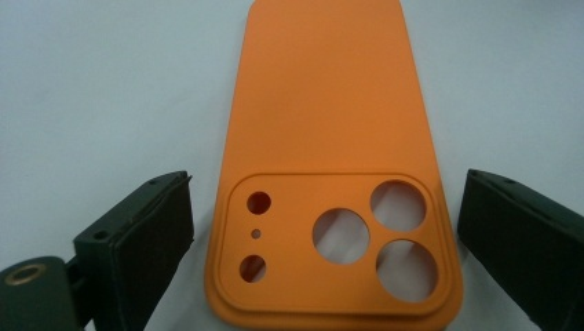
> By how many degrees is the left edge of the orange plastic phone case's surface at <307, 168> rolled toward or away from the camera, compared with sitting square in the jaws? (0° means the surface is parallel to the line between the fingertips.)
3° away.
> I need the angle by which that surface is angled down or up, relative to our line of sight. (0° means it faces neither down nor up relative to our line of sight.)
29° up.
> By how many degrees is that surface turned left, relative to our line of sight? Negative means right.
0
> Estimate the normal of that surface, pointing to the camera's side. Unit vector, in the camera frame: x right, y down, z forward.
[-0.05, -0.49, -0.87]
